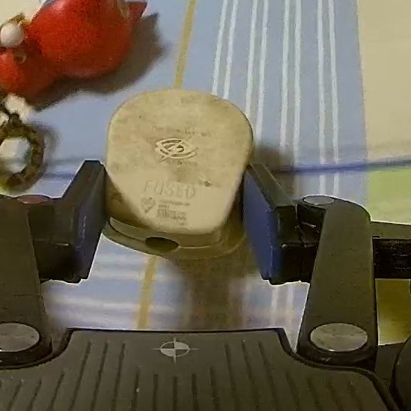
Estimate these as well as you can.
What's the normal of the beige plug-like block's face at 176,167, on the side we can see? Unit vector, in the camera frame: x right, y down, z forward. (-0.10, -0.34, -0.93)
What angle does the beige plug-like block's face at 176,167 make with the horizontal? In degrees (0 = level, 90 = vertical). 10 degrees
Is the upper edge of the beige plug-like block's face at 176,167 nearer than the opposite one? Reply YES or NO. NO
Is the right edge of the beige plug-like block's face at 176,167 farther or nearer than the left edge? nearer
